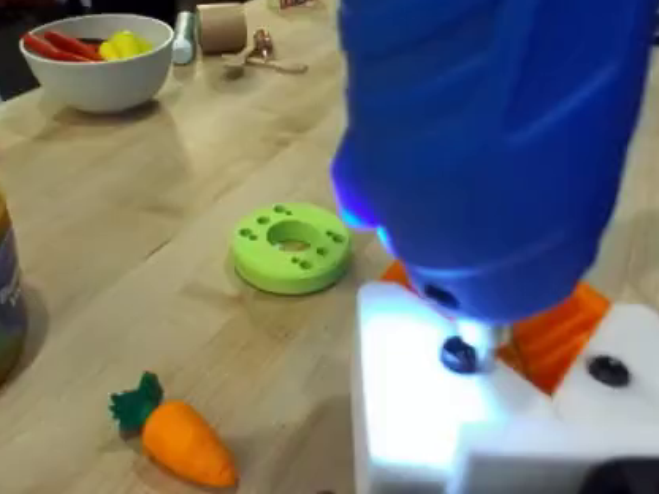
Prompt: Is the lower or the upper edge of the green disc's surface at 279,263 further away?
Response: upper

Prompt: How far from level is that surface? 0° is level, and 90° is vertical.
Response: 1°

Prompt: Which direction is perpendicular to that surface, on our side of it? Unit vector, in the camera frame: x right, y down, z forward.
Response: [0.04, -0.76, -0.64]

